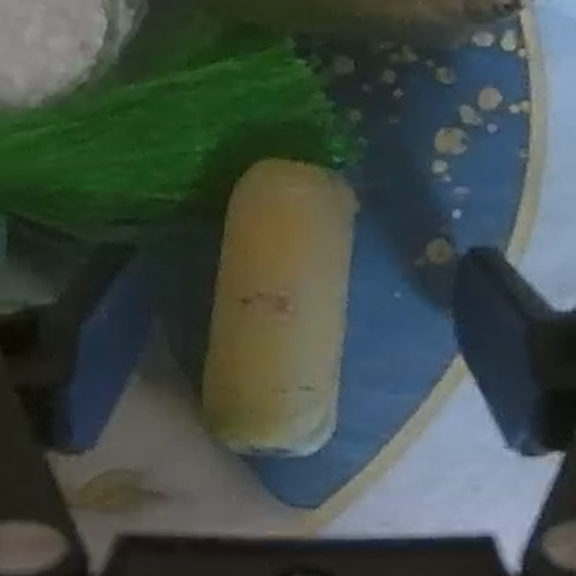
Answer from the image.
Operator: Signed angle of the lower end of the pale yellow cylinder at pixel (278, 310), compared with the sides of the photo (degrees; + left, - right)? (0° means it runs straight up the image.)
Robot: 6
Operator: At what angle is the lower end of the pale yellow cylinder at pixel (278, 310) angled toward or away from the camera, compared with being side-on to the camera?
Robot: toward by 23 deg
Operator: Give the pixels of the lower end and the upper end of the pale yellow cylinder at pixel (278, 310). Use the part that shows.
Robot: (262, 458) and (294, 160)
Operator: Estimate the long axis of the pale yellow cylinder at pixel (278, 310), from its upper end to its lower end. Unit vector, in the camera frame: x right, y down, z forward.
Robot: x=-0.10, y=0.91, z=-0.41
